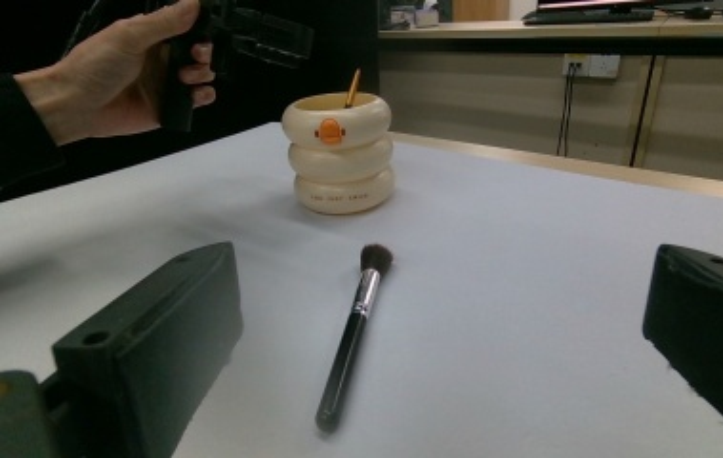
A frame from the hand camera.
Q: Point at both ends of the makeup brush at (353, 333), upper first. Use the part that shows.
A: (380, 245) and (323, 431)
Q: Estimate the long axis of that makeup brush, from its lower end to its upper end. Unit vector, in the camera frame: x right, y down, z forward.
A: x=0.20, y=-0.51, z=0.84
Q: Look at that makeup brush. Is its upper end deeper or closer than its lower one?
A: deeper
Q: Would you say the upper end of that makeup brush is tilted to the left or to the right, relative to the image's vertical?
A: to the right
